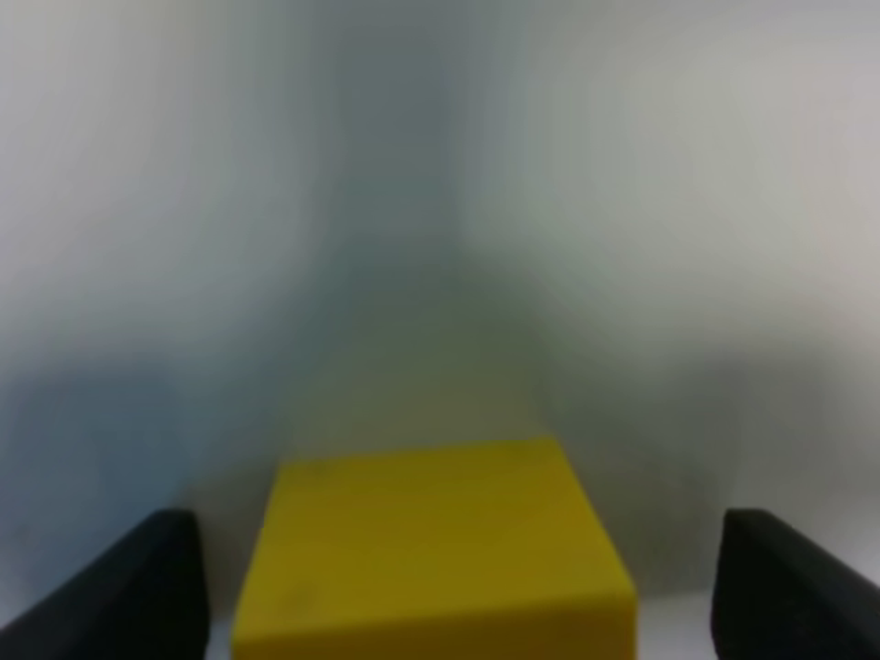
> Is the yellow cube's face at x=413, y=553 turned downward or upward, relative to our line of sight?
upward
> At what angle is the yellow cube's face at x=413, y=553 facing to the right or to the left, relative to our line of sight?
5 deg to the left
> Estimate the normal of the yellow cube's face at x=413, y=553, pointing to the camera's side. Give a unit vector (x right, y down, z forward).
x=-0.04, y=-0.94, z=-0.33
